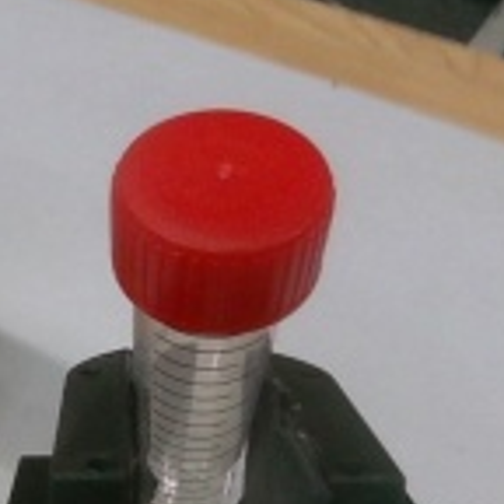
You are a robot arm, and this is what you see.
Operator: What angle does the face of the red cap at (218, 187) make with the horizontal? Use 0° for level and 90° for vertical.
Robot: 4 deg
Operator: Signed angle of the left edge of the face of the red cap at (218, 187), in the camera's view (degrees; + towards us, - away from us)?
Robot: 6
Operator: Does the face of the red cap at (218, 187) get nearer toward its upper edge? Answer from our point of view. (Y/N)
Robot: N
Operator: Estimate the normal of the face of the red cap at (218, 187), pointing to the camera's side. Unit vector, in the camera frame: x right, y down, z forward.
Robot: x=0.11, y=-0.66, z=-0.74
